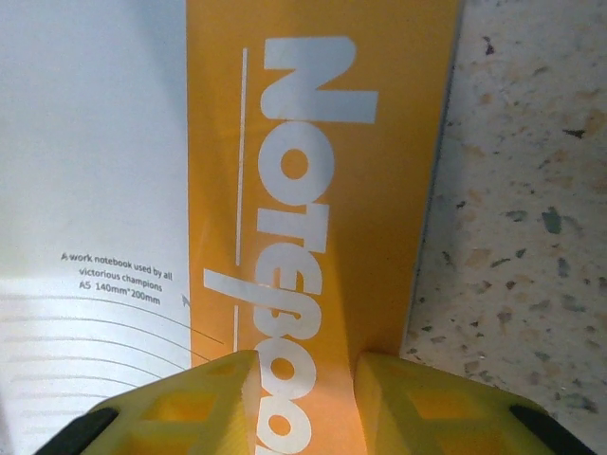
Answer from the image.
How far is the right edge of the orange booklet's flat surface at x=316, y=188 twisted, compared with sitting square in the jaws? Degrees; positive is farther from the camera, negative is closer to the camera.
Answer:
-22
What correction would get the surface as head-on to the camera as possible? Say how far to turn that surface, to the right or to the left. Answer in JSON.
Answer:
{"turn": "right", "degrees": 21}
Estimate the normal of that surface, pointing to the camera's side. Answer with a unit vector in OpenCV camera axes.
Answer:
(-0.38, 0.22, -0.90)
